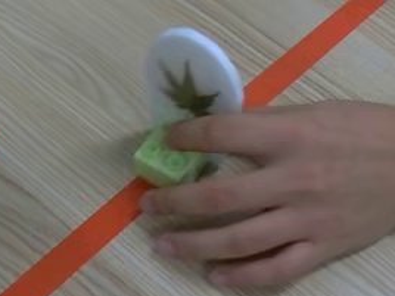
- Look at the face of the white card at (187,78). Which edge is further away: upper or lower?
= the lower edge
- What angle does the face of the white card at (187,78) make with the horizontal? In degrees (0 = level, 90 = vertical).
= 88°
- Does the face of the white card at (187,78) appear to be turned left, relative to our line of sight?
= yes
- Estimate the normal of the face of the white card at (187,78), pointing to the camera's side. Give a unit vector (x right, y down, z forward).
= x=-0.39, y=0.69, z=-0.61
